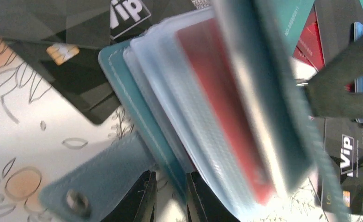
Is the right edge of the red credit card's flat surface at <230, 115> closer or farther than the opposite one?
Farther

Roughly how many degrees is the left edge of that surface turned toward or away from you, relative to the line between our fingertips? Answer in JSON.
{"direction": "toward", "degrees": 21}

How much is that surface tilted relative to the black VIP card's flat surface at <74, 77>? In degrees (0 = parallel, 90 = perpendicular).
2 degrees

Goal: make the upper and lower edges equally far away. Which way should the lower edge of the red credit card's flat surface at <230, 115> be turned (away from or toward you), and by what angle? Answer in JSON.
{"turn": "away", "degrees": 1}

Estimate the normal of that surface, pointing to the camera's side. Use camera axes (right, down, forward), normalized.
x=0.39, y=-0.03, z=-0.92

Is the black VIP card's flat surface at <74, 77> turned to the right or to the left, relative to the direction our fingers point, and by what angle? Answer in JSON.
{"direction": "right", "degrees": 25}

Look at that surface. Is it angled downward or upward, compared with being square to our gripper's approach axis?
Up

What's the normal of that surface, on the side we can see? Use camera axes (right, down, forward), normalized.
x=0.42, y=-0.06, z=-0.91

